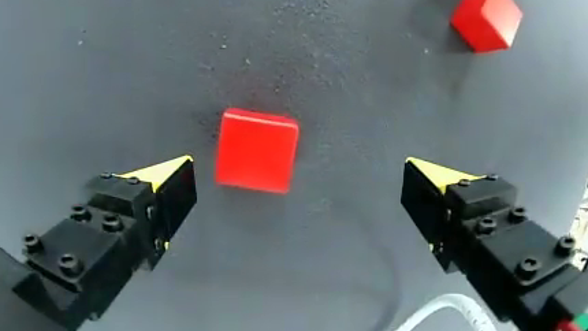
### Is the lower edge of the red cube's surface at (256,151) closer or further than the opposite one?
Further.

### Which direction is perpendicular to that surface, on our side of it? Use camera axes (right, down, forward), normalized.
x=0.14, y=0.28, z=-0.95

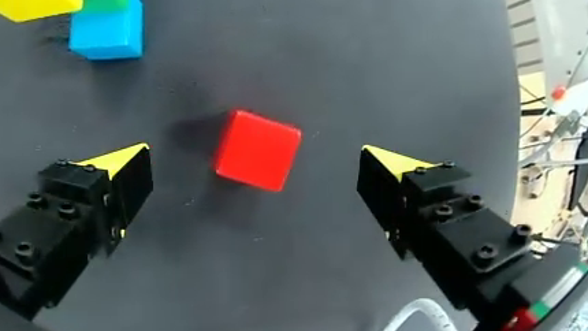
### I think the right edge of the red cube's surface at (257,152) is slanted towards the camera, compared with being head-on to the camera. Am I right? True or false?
False.

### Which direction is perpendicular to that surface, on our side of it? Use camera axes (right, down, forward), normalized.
x=0.32, y=0.21, z=-0.92

